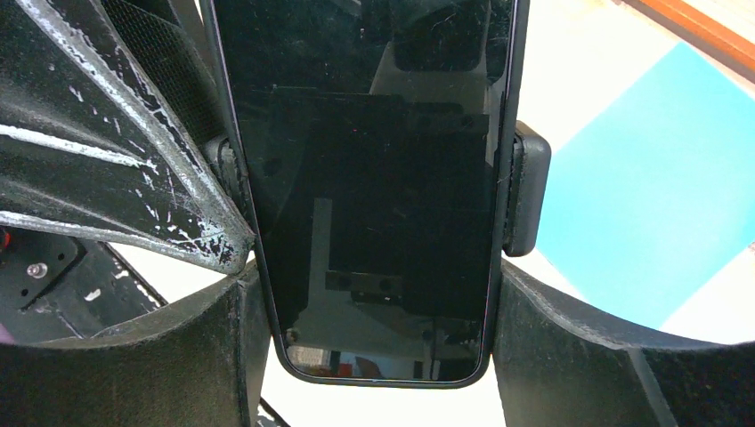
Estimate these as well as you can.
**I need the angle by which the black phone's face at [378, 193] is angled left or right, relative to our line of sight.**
4° left

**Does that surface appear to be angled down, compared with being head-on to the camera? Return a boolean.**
true

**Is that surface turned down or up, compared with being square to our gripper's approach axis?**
up

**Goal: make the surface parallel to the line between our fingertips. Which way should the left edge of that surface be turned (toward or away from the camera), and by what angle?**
turn it 3° toward the camera

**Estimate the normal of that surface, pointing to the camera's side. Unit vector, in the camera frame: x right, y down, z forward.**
(-0.08, 0.41, -0.91)

